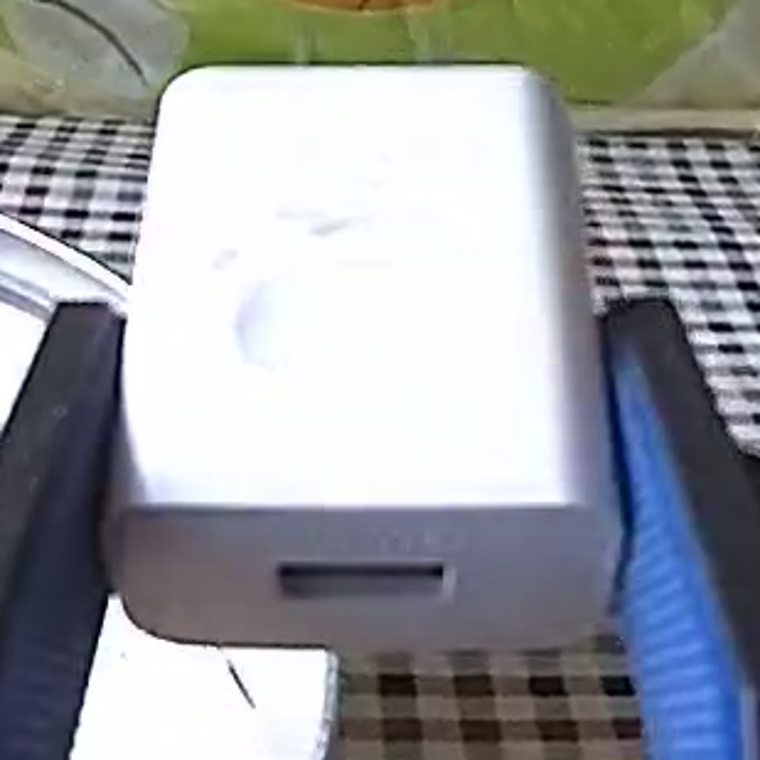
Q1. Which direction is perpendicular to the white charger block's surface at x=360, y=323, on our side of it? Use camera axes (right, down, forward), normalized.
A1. x=-0.04, y=-0.58, z=-0.82

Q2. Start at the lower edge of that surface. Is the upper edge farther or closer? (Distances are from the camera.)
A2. farther

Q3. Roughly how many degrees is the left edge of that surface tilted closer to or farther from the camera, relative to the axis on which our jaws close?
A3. farther from the camera by 4 deg

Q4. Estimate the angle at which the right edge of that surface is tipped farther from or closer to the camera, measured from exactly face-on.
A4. closer to the camera by 4 deg

